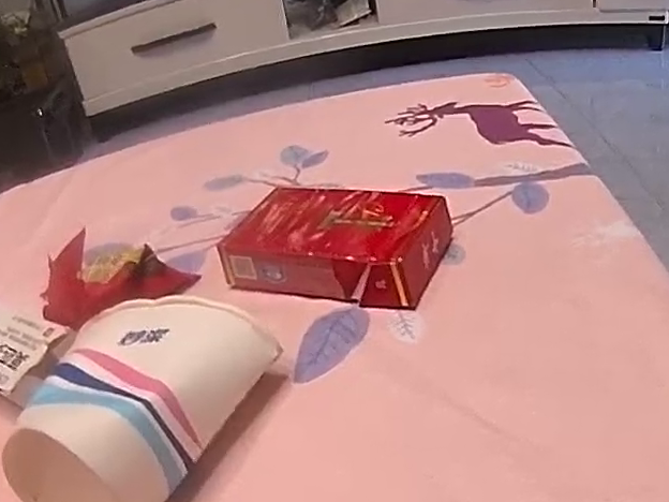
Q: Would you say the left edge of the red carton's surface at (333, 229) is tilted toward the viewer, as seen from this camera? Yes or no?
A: No
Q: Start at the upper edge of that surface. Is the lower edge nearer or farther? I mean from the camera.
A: Nearer
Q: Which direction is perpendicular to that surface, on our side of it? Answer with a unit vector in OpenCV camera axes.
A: x=-0.19, y=-0.82, z=-0.54
